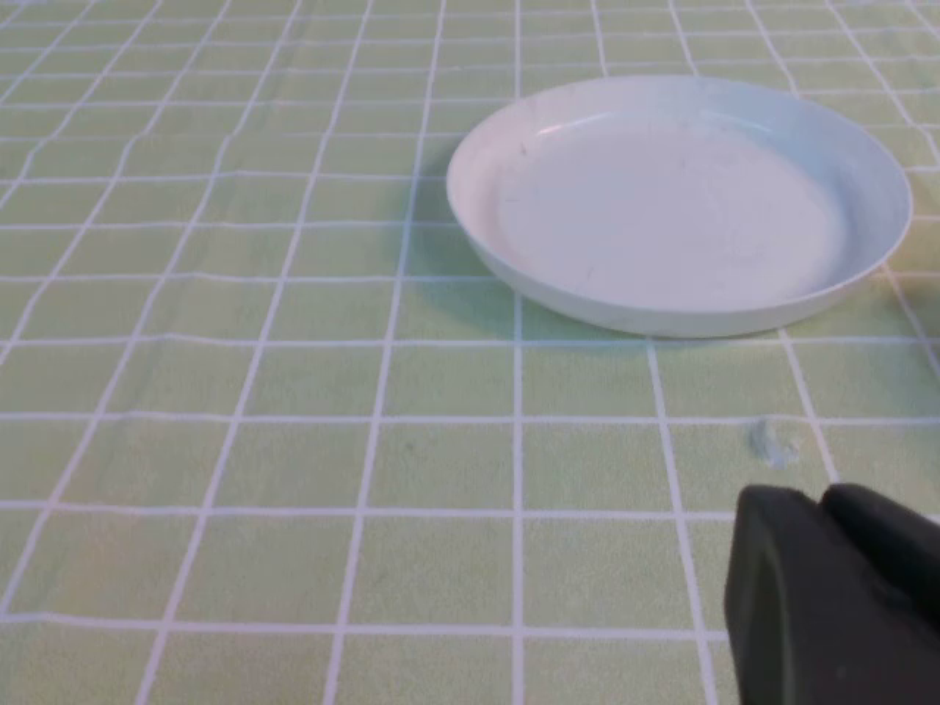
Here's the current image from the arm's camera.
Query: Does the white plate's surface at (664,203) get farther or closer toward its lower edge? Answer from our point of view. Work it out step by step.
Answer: Normal (right, down, forward): x=-0.06, y=-0.74, z=-0.67
Result: closer
